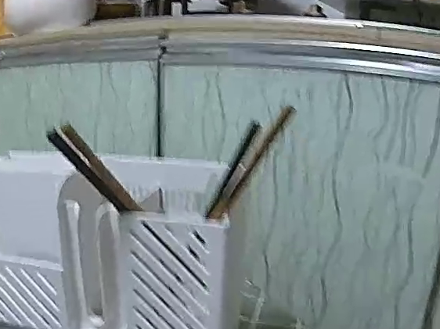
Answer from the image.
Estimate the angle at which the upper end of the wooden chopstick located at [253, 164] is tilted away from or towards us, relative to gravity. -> 17° towards us
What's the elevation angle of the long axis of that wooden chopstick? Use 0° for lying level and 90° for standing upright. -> 60°
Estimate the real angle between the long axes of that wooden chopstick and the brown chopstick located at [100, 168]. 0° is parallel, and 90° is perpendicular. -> 53°
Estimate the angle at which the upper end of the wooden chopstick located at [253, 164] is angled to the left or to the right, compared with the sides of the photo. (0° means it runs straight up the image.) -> 33° to the right
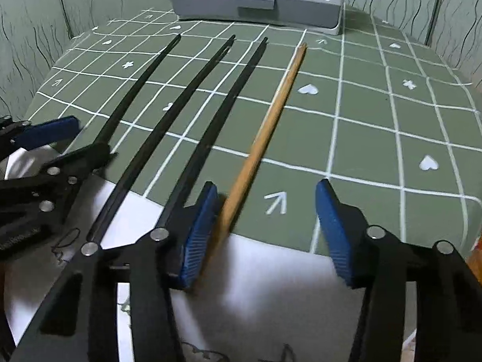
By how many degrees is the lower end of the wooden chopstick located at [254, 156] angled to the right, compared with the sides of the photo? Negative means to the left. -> -25
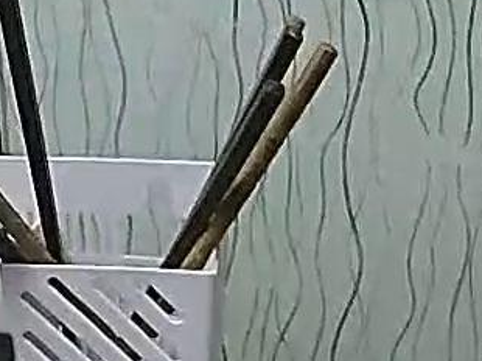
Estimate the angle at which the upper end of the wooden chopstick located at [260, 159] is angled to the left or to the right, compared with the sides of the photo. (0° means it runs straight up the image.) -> 32° to the right
